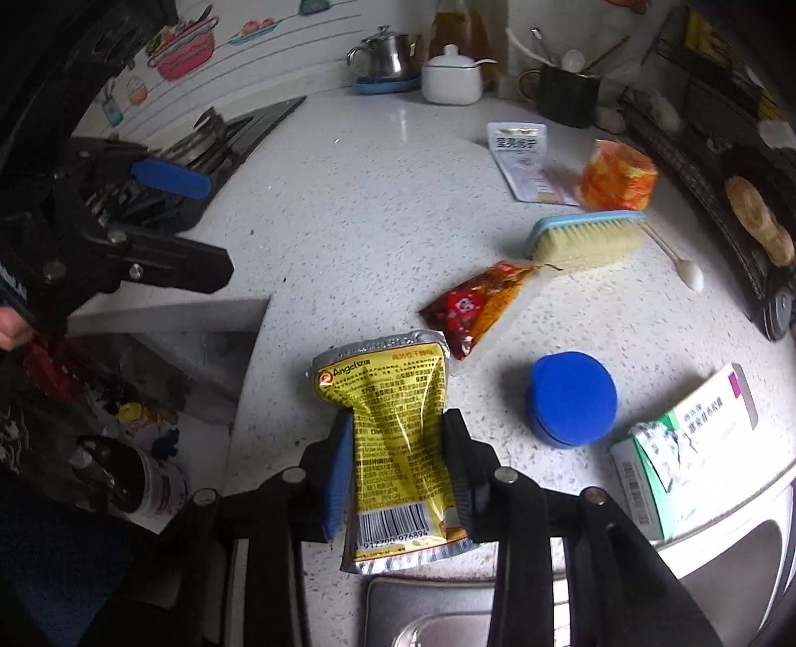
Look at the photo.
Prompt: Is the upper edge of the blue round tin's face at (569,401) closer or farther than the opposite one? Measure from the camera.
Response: farther

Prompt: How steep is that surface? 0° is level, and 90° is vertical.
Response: 1 degree

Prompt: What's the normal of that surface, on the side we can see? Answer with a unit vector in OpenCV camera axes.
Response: [-0.12, -0.52, -0.84]

